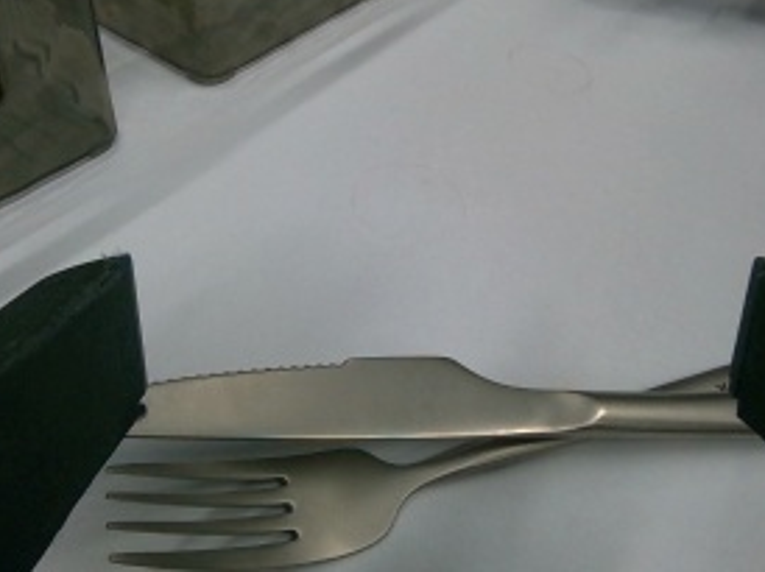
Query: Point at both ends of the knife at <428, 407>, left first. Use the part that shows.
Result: <133, 399> and <744, 414>
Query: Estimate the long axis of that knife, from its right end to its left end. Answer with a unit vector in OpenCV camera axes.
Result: [-0.97, -0.07, -0.23]
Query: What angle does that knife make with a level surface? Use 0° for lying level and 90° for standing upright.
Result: 5 degrees
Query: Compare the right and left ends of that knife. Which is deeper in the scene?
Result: The right end
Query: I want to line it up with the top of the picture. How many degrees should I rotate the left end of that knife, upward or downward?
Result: Turn it 1 degree downward
